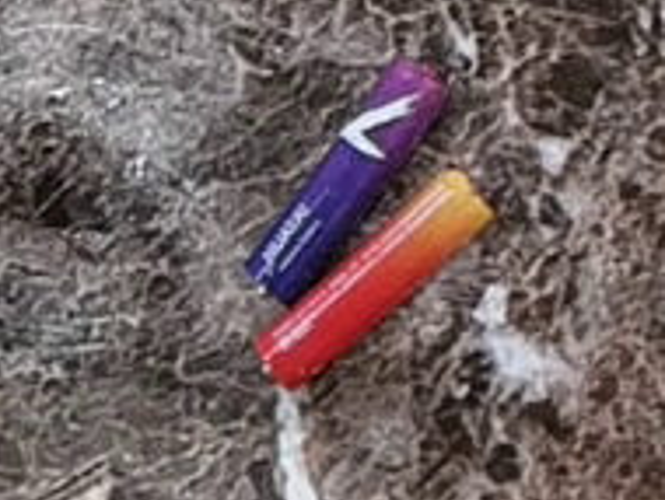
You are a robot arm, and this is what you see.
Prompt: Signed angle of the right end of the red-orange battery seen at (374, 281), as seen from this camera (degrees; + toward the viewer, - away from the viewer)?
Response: 4

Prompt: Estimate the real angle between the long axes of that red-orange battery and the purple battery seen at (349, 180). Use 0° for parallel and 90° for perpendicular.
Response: 9°

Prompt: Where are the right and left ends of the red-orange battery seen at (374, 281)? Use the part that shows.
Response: (474, 185) and (272, 373)

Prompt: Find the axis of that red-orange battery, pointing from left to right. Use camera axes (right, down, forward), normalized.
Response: (0.75, -0.66, -0.08)

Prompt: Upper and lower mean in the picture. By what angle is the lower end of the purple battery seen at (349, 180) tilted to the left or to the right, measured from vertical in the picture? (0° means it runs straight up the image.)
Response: left by 37°

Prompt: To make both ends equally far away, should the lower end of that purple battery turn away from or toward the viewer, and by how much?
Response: 0°

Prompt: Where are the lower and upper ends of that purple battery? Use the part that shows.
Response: (266, 288) and (430, 70)

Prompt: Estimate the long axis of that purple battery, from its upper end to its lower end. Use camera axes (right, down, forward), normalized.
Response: (-0.64, 0.76, 0.05)

